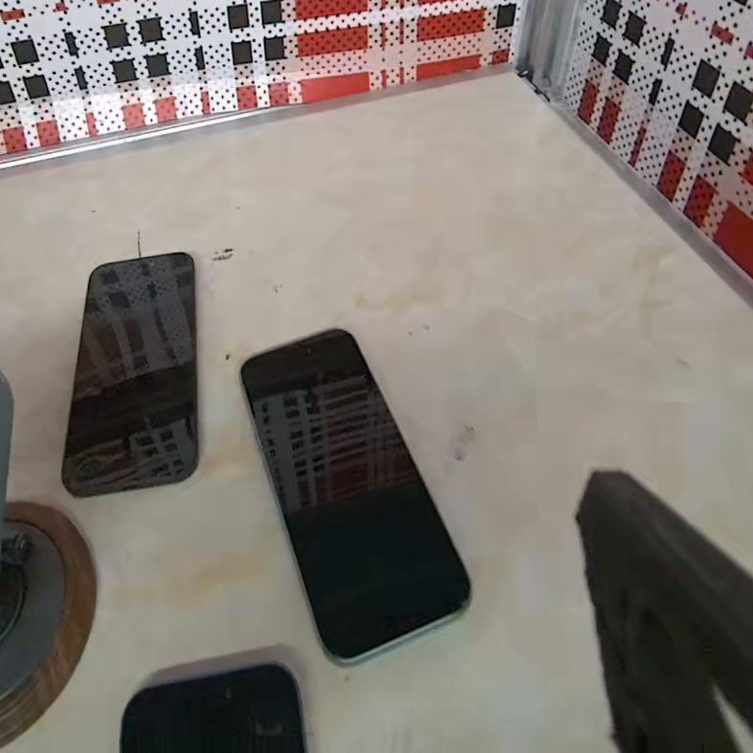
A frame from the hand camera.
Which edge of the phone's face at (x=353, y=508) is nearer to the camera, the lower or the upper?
Lower.
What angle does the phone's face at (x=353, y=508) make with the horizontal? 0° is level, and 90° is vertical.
1 deg.
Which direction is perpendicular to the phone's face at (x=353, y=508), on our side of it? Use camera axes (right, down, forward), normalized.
x=0.03, y=-0.56, z=-0.83
